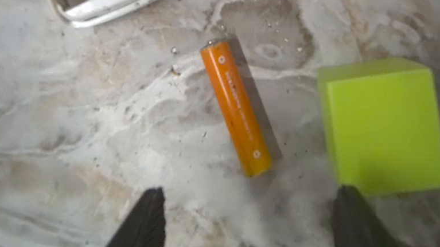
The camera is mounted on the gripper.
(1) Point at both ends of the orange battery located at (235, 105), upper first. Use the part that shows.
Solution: (211, 42) and (260, 173)
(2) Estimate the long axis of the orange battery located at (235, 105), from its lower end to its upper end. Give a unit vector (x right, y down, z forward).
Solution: x=-0.39, y=-0.90, z=-0.20
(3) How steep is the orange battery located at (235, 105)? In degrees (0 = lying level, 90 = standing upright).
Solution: 1°.
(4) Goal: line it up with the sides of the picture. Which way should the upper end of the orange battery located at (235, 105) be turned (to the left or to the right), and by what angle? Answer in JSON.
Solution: {"turn": "right", "degrees": 21}
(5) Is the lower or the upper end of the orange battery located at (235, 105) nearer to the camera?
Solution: The upper end.
